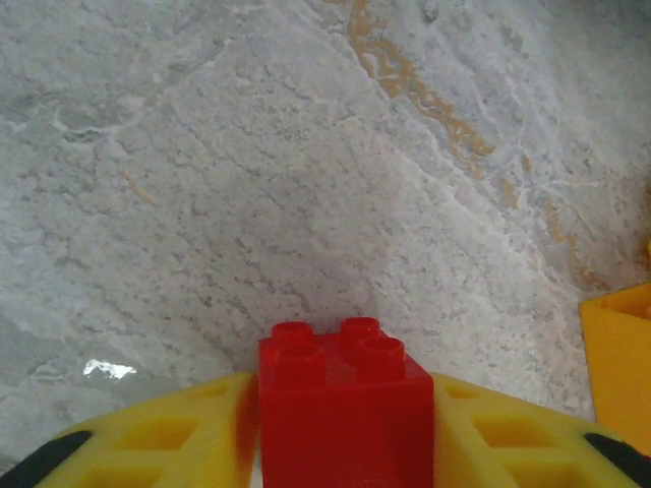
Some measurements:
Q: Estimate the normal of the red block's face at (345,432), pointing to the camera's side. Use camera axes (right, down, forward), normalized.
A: (0.14, 0.06, -0.99)
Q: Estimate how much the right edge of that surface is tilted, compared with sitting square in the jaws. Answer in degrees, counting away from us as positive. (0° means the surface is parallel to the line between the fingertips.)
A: 10
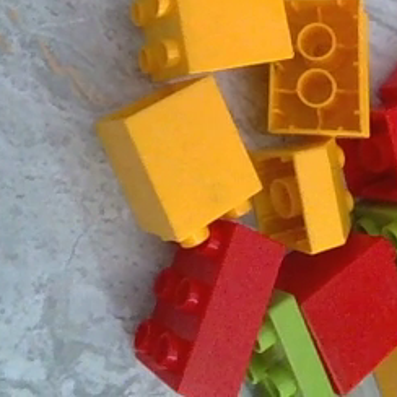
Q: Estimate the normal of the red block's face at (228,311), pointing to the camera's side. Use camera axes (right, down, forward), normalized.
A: (0.41, 0.06, -0.91)
